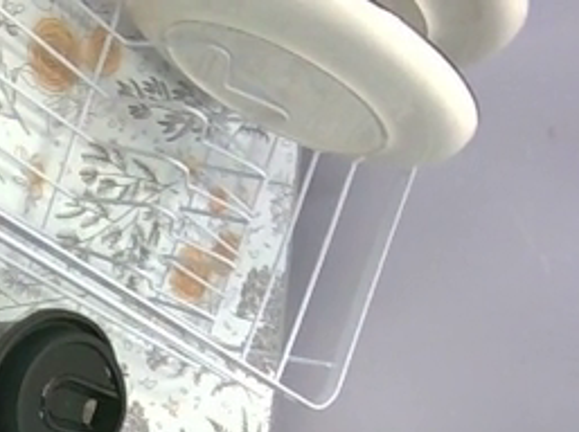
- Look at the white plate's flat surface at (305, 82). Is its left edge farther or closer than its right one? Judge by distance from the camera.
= Farther
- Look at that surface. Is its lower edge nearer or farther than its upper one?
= Farther
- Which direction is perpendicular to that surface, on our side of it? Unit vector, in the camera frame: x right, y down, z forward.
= (-0.47, 0.86, -0.20)
